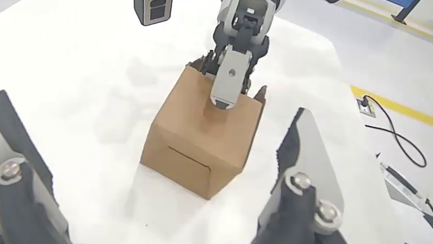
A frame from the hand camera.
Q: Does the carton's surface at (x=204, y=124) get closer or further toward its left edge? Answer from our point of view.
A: Closer
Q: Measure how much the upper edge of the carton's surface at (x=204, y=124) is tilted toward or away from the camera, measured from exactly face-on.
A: Away by 33°
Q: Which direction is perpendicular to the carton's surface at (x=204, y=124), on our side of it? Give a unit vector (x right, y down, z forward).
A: (0.32, -0.54, -0.78)
